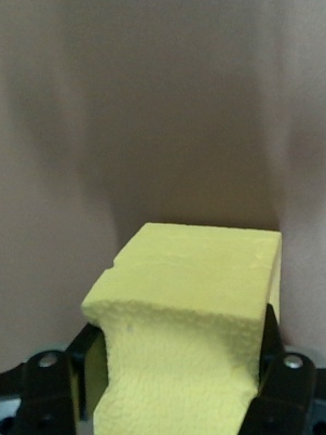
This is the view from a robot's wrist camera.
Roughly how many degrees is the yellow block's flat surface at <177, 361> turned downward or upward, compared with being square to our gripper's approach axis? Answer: 7 degrees down.
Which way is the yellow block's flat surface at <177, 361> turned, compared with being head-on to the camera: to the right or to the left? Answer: Left.
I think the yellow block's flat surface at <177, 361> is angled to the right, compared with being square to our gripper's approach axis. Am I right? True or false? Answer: False.
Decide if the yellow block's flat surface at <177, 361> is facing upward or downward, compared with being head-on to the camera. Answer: Down.
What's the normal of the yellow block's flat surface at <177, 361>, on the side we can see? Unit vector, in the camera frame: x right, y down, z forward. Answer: [-0.34, 0.29, -0.90]
